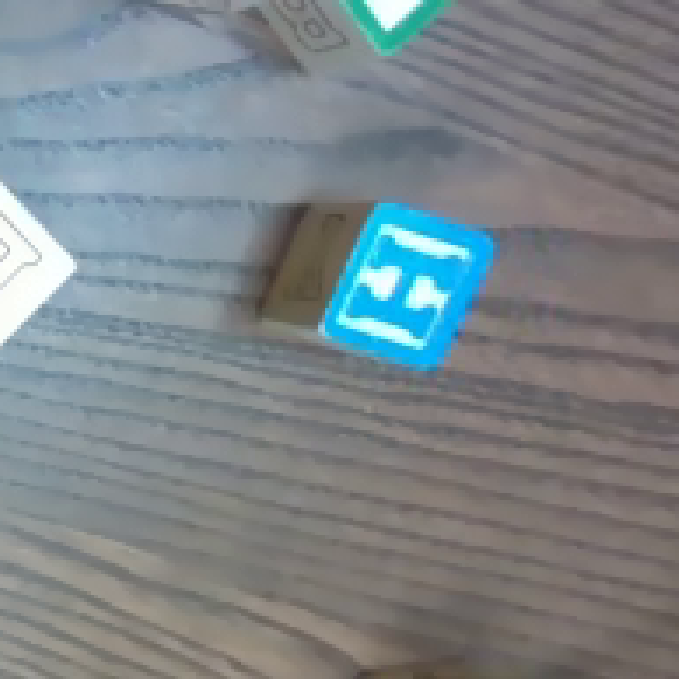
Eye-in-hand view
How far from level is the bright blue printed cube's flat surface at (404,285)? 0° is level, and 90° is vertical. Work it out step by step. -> Normal (right, down, forward): [0.46, 0.13, -0.88]
Up: [0.47, 0.13, -0.87]
Result: 1 deg
